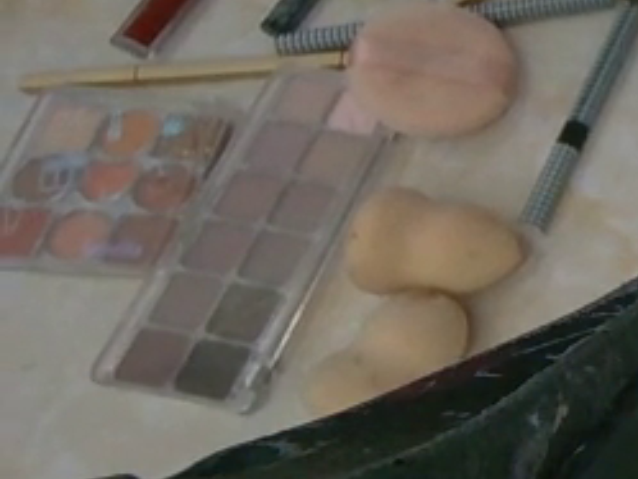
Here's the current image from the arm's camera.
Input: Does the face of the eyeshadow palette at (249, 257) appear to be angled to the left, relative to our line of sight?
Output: Yes
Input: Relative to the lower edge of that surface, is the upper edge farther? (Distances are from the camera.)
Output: Yes
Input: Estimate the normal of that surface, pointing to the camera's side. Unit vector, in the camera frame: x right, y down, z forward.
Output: (-0.41, -0.37, -0.84)
